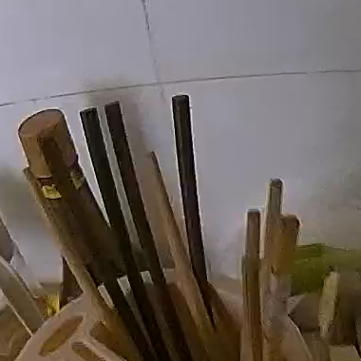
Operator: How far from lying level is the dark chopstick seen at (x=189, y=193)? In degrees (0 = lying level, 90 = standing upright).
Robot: 76 degrees
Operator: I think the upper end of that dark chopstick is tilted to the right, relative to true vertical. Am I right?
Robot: yes
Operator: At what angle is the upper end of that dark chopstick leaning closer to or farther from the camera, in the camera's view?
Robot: 24 degrees closer to the camera
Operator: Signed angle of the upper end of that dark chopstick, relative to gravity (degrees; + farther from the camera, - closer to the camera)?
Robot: 12
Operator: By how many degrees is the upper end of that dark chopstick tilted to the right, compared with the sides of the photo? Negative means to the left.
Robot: -7
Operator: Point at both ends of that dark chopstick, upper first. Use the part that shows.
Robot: (x=179, y=94) and (x=202, y=292)
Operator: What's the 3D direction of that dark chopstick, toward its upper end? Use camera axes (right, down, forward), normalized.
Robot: [-0.12, -0.92, -0.38]
